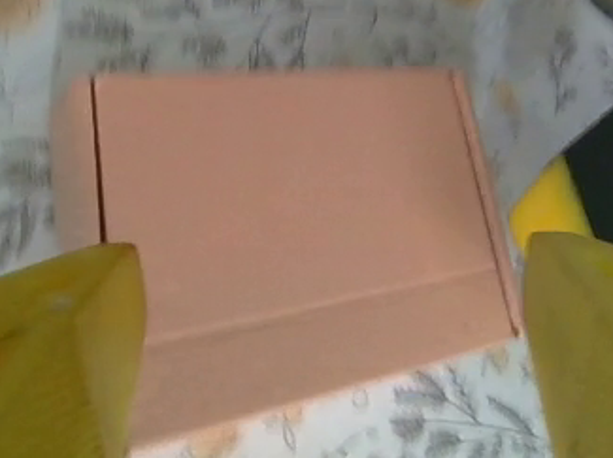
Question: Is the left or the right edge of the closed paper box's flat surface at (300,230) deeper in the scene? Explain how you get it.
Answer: Normal (right, down, forward): (0.50, -0.14, -0.86)
Result: The right edge

